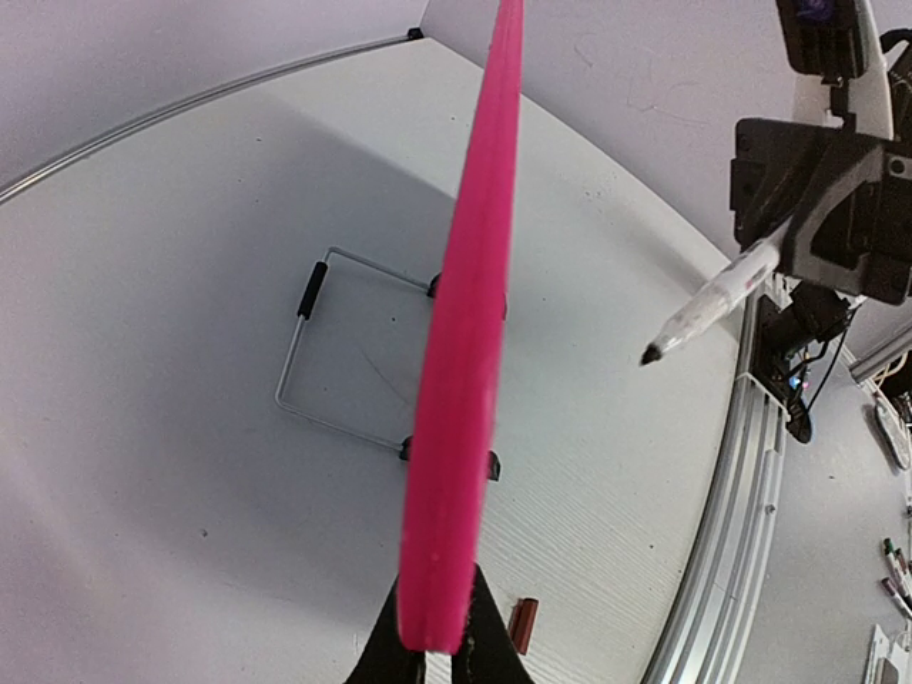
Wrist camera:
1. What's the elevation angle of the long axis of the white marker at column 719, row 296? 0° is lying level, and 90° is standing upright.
15°
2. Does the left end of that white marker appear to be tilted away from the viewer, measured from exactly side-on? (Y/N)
N
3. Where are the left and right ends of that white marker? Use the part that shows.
column 640, row 362 and column 795, row 227
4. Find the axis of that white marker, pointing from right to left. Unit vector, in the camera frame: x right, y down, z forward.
(-0.82, 0.47, -0.34)
